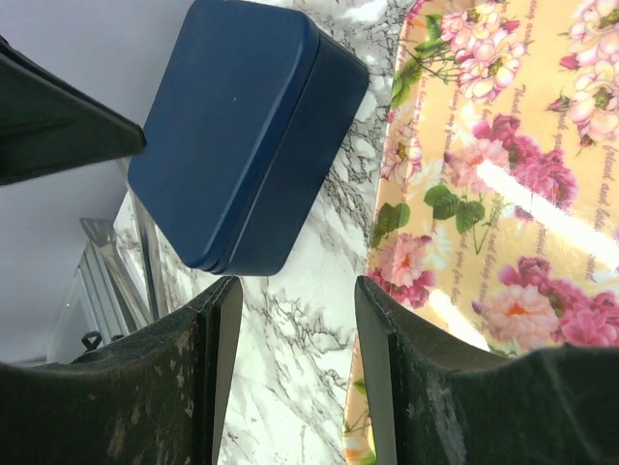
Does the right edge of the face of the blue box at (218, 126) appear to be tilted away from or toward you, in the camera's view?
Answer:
toward
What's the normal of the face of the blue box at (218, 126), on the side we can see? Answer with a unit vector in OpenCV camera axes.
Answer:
x=-0.66, y=-0.15, z=-0.74
